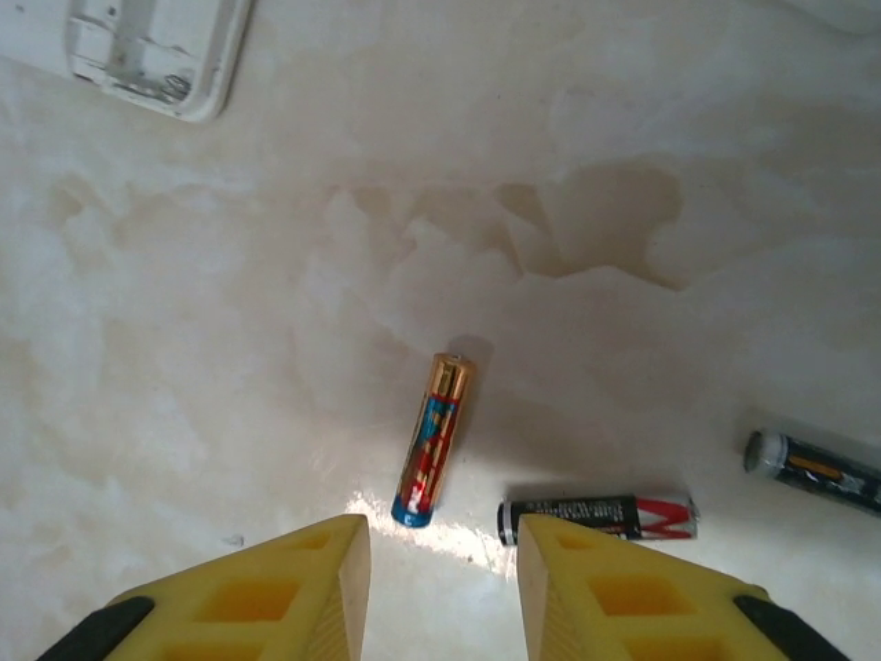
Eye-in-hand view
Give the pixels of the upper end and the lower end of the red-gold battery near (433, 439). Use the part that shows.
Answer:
(454, 355) and (410, 527)
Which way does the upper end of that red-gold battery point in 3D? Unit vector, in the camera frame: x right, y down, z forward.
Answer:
(0.24, -0.96, -0.13)
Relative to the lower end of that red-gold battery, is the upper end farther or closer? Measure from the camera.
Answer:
closer
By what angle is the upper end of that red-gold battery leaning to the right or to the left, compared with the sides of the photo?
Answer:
right by 14°
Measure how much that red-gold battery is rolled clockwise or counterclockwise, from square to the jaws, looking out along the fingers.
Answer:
CW by 15°
